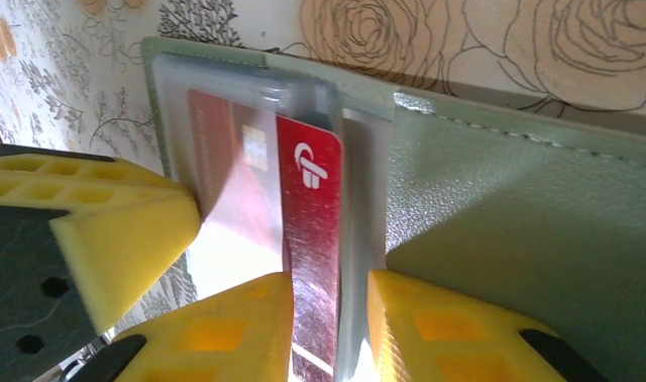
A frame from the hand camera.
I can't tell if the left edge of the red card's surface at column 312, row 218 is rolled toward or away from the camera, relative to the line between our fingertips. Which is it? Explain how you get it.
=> Normal (right, down, forward): [-0.61, 0.40, -0.68]
Line between the fingertips: [1.00, -0.02, -0.01]
Result: away from the camera
